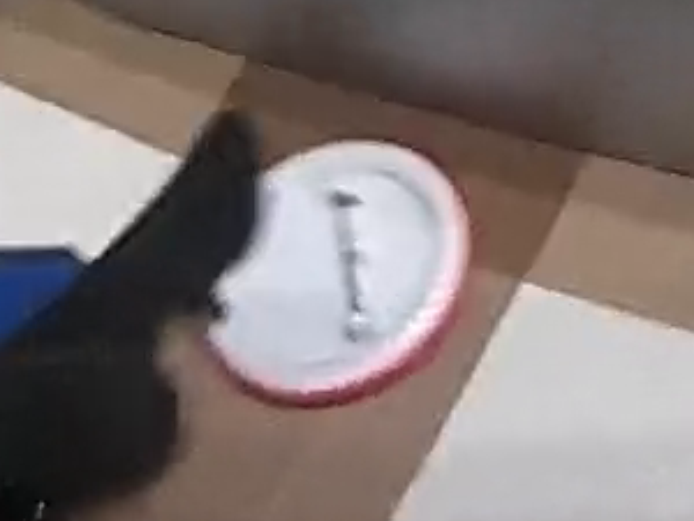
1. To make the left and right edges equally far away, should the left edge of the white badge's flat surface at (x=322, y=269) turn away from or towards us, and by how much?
turn it 25° towards us
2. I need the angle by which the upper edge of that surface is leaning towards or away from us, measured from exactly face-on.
28° away
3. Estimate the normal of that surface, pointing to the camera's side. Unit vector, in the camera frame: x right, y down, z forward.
[-0.37, -0.44, -0.82]
